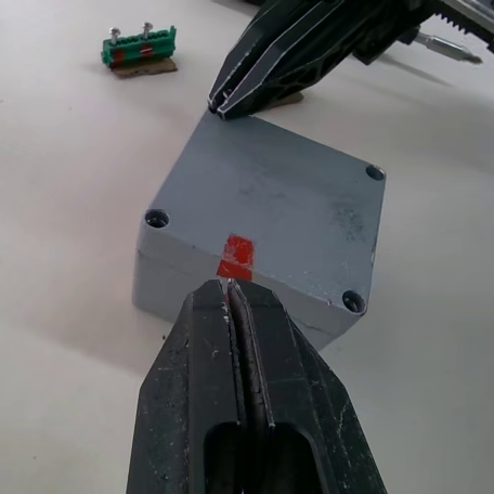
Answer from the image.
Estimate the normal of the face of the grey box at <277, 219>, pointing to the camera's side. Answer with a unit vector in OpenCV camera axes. (0.31, -0.52, -0.80)
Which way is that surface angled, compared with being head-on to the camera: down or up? up
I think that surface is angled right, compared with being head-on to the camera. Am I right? yes
